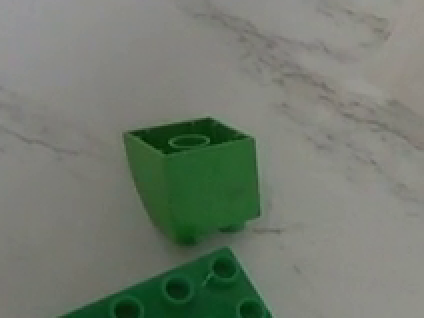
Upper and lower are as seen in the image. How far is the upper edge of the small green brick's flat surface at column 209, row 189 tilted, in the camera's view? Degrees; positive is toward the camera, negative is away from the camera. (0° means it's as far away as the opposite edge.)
19
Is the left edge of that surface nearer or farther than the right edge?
nearer
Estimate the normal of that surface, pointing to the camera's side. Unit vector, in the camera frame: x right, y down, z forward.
[0.45, 0.26, -0.85]
